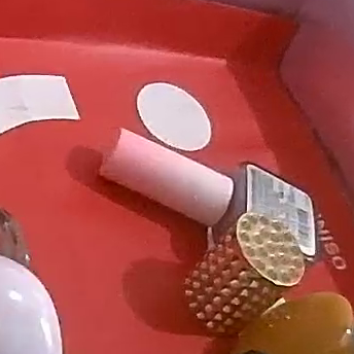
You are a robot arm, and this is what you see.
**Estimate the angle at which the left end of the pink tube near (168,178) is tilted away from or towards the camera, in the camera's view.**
towards the camera by 12°

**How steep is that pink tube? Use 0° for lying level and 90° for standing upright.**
3°

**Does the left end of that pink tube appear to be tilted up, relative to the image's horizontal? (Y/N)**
Y

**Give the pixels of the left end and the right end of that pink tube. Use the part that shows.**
(108,149) and (227,208)

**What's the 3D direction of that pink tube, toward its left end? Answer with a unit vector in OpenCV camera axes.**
(-0.88, -0.42, -0.22)

